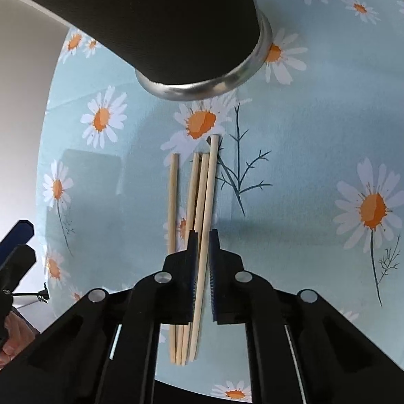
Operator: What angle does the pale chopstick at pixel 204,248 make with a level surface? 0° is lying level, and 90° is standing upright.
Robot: 0°.
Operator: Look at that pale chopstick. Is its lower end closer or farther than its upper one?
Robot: Farther.
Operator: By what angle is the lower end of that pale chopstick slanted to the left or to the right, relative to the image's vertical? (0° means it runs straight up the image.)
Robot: 6° left.
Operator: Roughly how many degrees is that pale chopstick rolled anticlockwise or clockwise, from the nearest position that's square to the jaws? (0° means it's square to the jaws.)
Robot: 5° clockwise.
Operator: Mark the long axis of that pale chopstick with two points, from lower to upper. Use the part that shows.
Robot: 192,360 and 215,134
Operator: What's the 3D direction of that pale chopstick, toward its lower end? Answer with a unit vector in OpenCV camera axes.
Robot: (-0.09, 0.99, 0.10)
